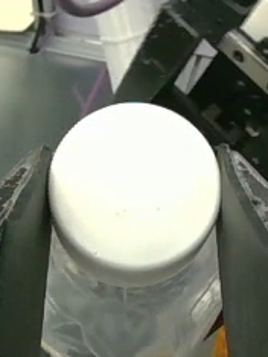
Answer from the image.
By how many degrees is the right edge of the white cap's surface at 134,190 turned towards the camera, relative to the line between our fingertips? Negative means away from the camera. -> -1
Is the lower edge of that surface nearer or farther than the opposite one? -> Nearer
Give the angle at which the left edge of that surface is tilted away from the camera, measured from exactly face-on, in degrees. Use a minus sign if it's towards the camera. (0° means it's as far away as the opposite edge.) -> 0
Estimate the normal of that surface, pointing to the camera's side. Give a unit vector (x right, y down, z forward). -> [0.01, -0.34, -0.94]
